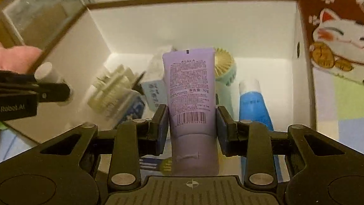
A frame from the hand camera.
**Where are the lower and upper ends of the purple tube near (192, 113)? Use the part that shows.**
(198, 177) and (186, 49)

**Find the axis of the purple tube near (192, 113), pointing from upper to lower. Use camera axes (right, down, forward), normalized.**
x=0.08, y=0.97, z=-0.23

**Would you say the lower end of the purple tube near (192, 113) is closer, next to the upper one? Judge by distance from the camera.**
Yes

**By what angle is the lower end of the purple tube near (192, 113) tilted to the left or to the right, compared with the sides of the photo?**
Right by 6°

